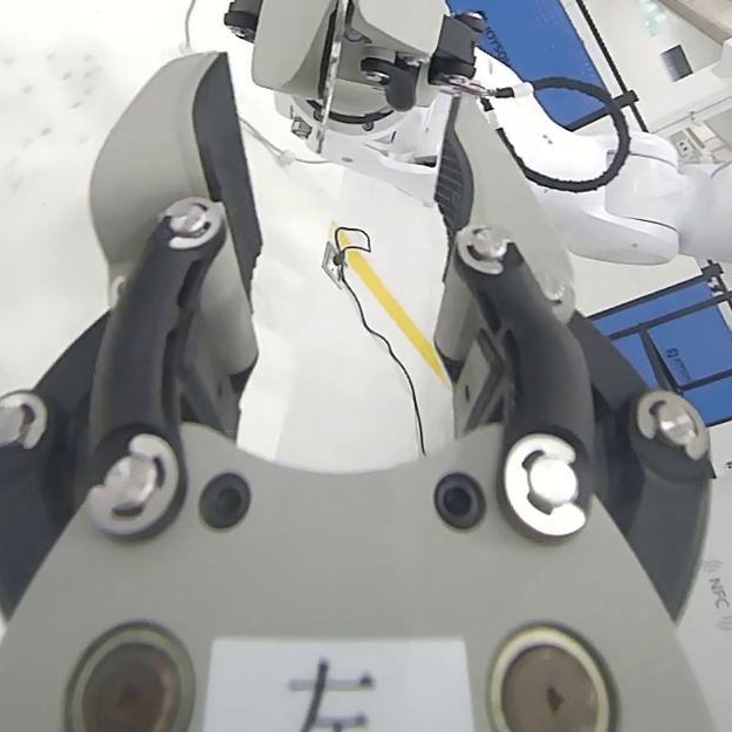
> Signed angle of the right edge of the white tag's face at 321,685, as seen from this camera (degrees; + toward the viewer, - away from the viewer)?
-5
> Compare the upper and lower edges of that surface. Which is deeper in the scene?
The upper edge
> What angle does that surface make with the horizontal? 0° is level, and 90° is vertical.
52°
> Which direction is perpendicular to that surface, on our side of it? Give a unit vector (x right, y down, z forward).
[0.14, -0.52, -0.85]
